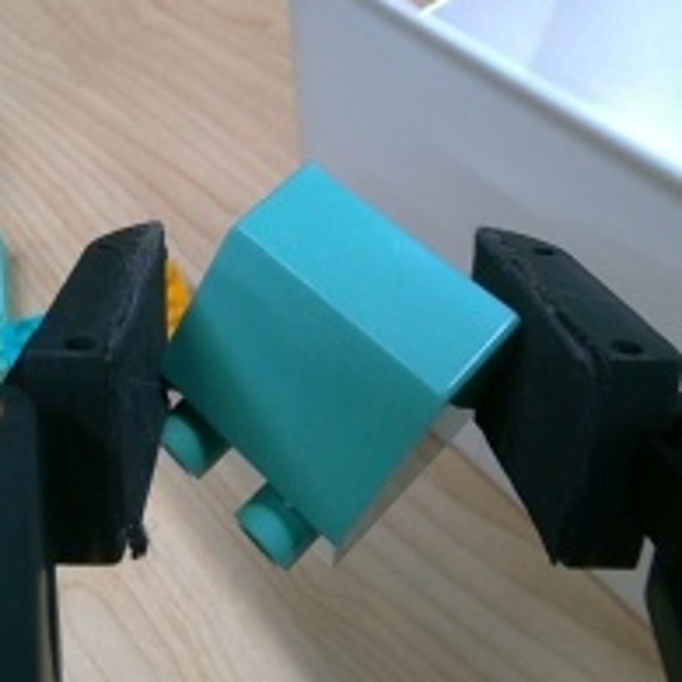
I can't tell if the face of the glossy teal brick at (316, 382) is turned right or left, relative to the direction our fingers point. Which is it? Left
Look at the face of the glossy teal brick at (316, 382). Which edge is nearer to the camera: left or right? The right edge
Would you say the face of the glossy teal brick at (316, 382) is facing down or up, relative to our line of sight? Down
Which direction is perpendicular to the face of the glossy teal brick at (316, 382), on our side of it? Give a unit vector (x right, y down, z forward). x=-0.42, y=0.18, z=-0.89
